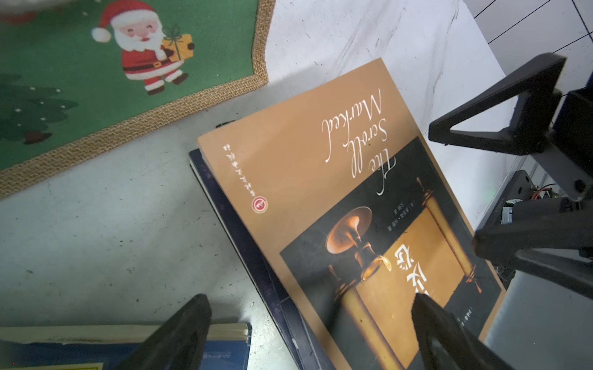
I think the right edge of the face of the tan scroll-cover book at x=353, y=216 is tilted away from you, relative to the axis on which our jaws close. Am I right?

Yes

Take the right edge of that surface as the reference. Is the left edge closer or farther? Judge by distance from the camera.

Closer

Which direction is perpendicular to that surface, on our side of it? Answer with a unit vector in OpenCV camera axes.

x=0.36, y=-0.16, z=-0.92

